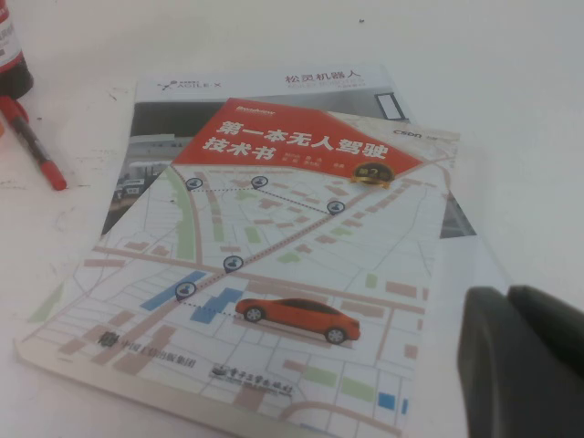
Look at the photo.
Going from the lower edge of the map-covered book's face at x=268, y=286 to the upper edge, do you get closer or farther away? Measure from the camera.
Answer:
farther away
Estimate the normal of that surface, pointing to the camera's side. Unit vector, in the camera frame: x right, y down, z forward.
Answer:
(0.00, -0.76, -0.65)
